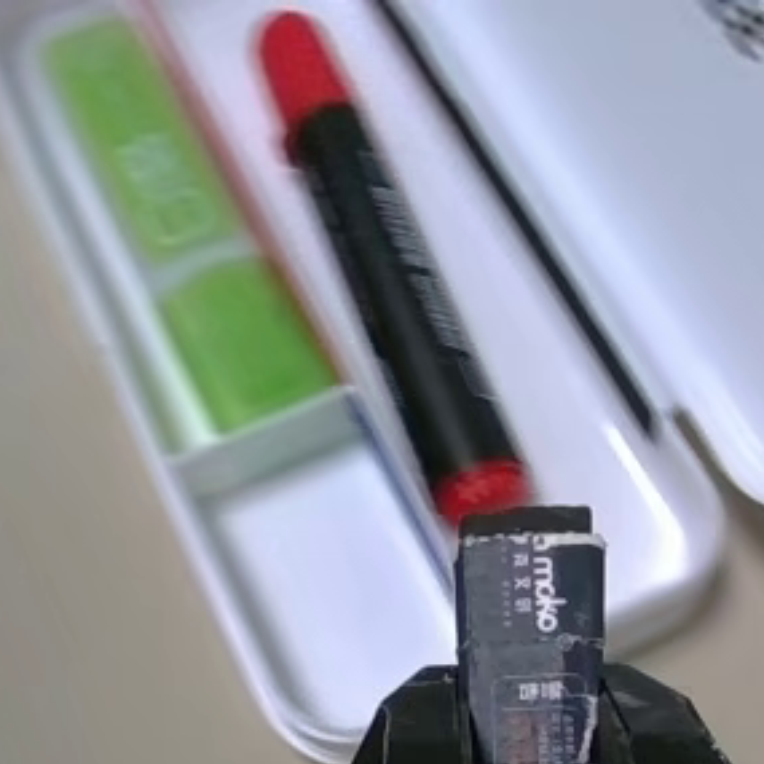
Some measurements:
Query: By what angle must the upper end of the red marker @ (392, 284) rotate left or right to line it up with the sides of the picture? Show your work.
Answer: Ends: upper (278, 15); lower (491, 517)
Result: turn it right by 23°
